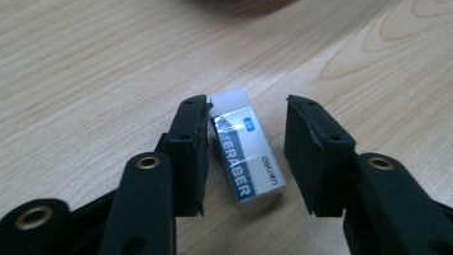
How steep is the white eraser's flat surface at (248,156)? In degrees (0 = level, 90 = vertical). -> 3 degrees
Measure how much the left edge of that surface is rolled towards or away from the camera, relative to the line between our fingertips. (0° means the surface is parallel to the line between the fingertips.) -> away by 1 degree
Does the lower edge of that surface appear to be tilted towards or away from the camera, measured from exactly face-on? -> towards
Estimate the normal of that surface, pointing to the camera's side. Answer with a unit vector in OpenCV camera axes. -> (0.01, -0.46, -0.89)
